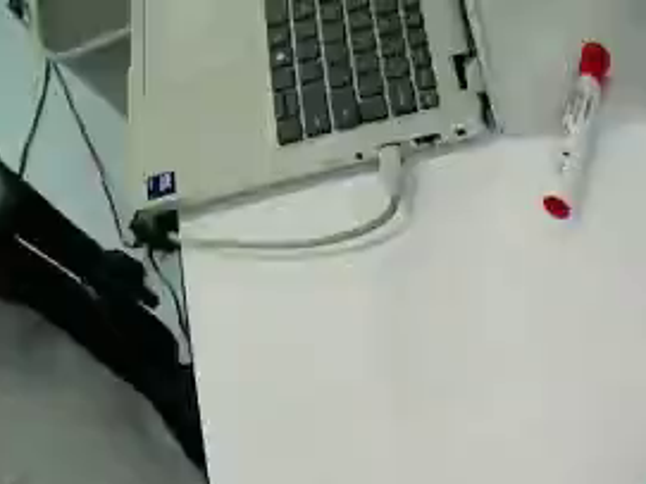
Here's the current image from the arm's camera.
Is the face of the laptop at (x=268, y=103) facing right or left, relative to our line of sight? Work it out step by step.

Normal (right, down, forward): x=-0.41, y=-0.59, z=-0.70
Result: left

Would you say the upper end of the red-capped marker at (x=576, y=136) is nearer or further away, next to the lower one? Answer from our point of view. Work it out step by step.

Ends: upper (x=598, y=43); lower (x=558, y=218)
Axis, lower to upper (right, down, forward): x=0.33, y=-0.80, z=0.50
Result: further away

